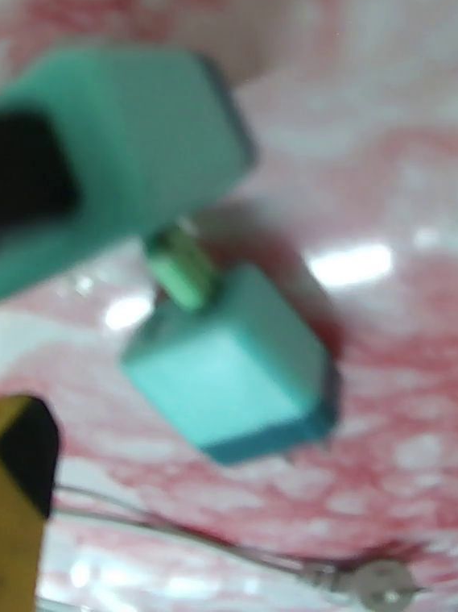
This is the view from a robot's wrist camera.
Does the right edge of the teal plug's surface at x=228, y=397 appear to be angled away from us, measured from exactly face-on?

no

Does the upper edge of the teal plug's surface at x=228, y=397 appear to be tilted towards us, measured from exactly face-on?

yes

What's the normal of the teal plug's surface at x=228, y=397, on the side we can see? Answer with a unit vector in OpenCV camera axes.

[-0.18, 0.58, -0.79]

